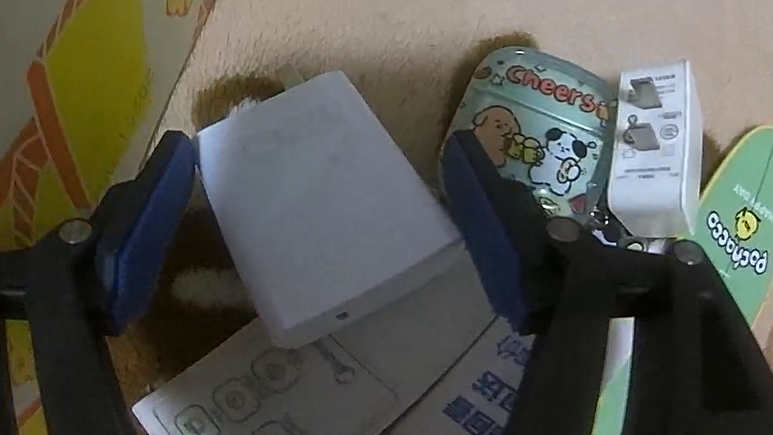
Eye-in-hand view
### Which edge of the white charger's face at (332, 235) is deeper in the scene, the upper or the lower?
Upper.

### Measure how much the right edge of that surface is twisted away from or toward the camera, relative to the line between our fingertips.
Toward by 6 degrees.

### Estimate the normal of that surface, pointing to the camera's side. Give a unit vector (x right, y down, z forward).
[0.02, -0.39, -0.92]

